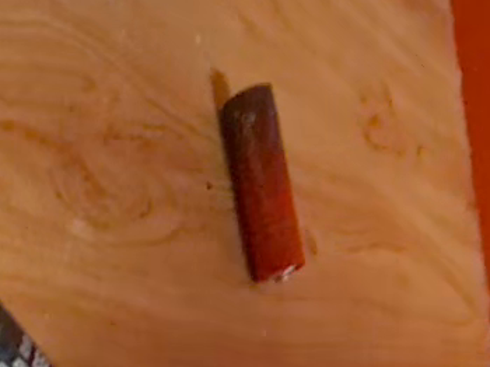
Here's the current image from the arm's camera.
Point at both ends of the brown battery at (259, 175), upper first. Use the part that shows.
(236, 64) and (280, 278)
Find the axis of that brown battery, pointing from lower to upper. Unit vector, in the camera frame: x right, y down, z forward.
(-0.30, -0.93, 0.22)
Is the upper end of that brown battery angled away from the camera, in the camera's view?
yes
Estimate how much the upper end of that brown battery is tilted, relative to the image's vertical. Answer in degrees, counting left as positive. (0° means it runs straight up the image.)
12
